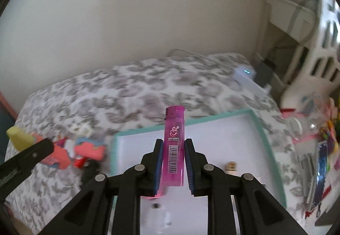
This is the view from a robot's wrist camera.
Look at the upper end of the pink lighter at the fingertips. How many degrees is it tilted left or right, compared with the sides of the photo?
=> 2° right
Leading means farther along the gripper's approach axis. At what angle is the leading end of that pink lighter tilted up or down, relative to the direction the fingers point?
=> 56° up
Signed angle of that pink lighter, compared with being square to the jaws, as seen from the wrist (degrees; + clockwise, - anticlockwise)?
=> 2
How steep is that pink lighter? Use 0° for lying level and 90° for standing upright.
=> 18°
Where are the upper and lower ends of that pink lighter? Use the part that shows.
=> (175, 105) and (172, 186)
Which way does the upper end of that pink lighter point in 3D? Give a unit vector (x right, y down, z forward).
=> [0.04, -0.96, 0.26]
